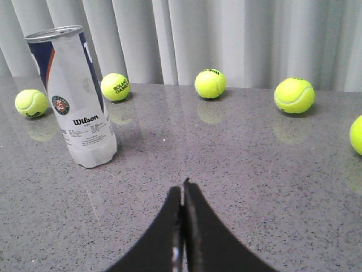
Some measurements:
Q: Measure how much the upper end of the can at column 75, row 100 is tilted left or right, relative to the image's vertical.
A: 18° left
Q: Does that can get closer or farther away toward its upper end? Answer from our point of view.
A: Closer
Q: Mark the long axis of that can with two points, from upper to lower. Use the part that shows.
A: column 51, row 28 and column 96, row 165
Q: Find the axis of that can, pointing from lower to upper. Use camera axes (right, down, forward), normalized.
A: (-0.08, -0.82, -0.57)
